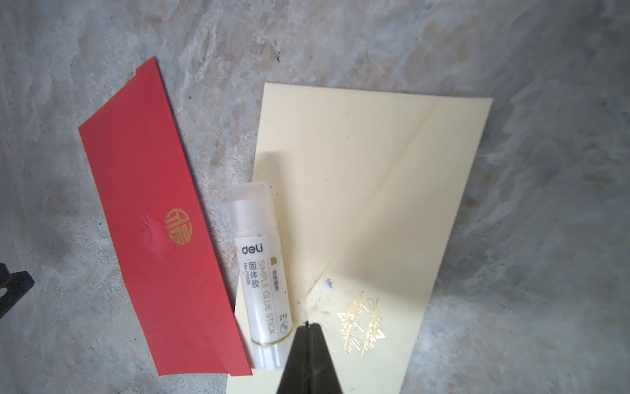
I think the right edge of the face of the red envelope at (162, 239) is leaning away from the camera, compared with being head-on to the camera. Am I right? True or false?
false
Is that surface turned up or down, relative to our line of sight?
down
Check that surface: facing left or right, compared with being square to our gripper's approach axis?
left
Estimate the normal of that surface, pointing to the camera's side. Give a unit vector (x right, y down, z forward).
x=-0.31, y=0.08, z=-0.95
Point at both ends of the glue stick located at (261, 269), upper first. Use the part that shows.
(248, 183) and (277, 369)
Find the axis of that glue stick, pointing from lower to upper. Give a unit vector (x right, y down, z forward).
x=-0.14, y=-0.99, z=-0.07
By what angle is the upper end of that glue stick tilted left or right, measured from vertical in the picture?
9° left
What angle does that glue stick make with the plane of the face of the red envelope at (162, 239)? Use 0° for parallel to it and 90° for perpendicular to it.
2°
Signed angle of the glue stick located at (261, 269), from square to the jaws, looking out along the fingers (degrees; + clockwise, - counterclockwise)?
-9
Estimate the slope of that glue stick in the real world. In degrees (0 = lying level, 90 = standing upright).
1°
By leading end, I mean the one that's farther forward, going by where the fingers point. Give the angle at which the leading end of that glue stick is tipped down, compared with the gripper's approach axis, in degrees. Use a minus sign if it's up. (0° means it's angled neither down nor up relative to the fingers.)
-70
